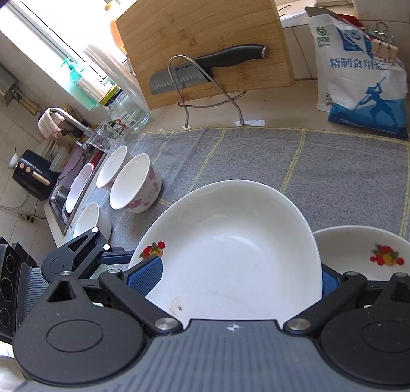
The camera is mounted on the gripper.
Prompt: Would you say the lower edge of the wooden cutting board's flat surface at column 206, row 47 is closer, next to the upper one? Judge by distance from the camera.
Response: No.

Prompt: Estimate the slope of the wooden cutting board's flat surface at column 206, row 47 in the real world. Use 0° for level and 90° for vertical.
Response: 66°.

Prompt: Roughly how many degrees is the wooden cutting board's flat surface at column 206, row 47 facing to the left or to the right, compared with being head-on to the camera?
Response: 40° to the left.

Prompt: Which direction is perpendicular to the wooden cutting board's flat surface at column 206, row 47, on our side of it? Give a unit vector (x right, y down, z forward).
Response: [-0.62, 0.60, -0.50]

